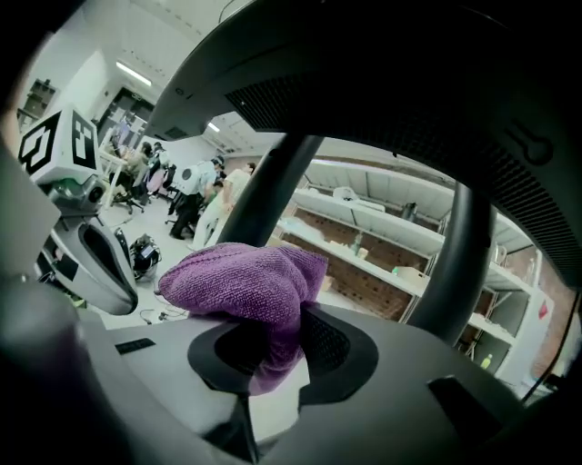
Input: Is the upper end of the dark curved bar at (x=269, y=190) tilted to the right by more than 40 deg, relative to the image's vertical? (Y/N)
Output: N
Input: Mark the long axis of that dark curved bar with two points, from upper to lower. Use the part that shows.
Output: (x=310, y=128) and (x=235, y=251)
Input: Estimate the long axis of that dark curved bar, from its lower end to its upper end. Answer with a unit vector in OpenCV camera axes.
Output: [0.50, -0.87, 0.02]
